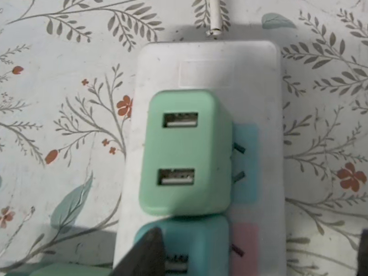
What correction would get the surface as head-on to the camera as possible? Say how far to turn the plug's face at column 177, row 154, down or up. turn it 5° down
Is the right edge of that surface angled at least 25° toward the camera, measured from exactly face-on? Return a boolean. false
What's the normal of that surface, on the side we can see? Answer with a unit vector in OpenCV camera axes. (-0.27, -0.12, -0.96)
